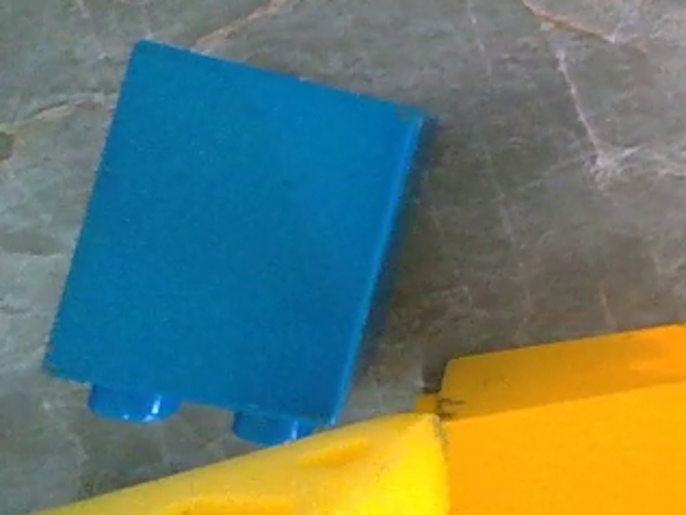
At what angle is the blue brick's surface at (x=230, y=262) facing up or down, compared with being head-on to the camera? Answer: 9 degrees down
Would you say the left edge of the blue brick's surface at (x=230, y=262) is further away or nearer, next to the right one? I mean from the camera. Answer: further away
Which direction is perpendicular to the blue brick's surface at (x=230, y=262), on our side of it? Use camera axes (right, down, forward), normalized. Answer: x=-0.16, y=0.14, z=-0.98
